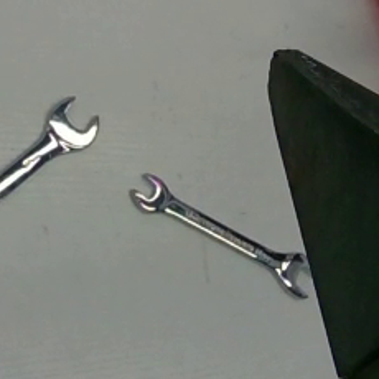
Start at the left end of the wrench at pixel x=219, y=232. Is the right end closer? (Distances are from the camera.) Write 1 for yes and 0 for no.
0

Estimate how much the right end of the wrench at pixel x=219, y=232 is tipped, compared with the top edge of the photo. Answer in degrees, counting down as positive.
28

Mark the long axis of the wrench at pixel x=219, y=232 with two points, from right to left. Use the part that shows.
x=312, y=282 and x=133, y=186

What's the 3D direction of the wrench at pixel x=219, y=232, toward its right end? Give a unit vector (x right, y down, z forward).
[0.83, 0.43, 0.37]

